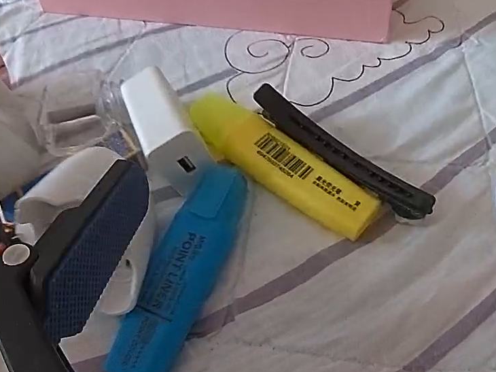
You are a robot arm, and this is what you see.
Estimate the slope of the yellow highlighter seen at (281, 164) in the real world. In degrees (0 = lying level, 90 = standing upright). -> 1 deg
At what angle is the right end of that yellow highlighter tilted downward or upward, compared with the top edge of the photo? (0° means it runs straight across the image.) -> 35 deg downward
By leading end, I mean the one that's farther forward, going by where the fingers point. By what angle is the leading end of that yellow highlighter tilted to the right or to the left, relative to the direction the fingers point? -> 53 deg to the left
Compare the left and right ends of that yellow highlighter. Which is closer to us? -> the right end
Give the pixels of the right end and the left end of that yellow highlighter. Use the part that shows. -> (370, 224) and (194, 100)
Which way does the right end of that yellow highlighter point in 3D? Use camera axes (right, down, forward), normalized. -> [0.69, 0.55, -0.47]
